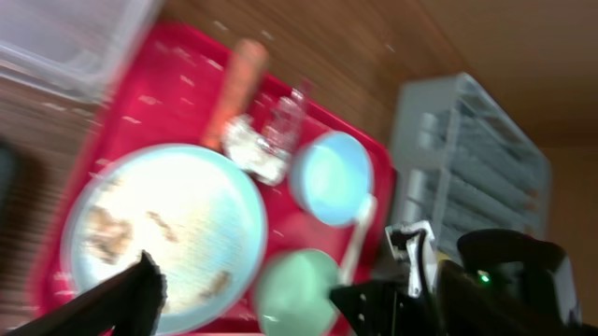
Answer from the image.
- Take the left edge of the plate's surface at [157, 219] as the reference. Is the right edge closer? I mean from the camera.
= No.
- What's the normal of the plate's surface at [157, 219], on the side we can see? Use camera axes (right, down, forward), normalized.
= (0.62, 0.02, -0.79)
